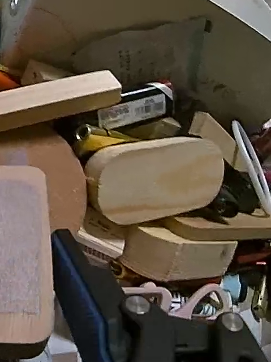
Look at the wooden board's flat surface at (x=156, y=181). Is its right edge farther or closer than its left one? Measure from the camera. Farther
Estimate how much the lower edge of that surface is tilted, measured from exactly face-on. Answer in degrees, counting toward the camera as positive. -13
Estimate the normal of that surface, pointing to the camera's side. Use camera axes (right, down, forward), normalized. x=0.48, y=0.18, z=-0.86
